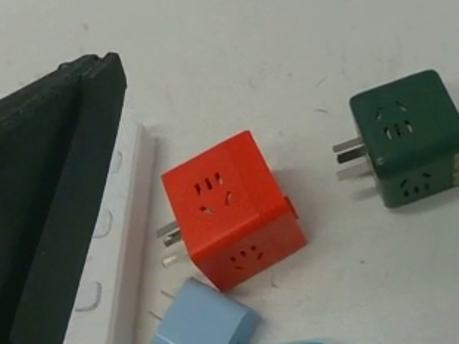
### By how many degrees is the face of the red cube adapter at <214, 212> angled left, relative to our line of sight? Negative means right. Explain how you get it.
Normal (right, down, forward): x=-0.28, y=-0.44, z=-0.85
Result: 19

